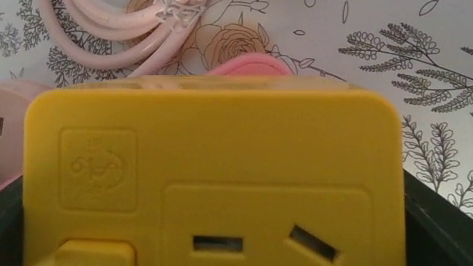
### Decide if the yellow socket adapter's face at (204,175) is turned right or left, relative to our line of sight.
Left

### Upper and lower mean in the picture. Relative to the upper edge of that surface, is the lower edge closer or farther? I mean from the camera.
Farther

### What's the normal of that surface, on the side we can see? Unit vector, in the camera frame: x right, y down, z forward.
[-0.10, 0.20, -0.97]

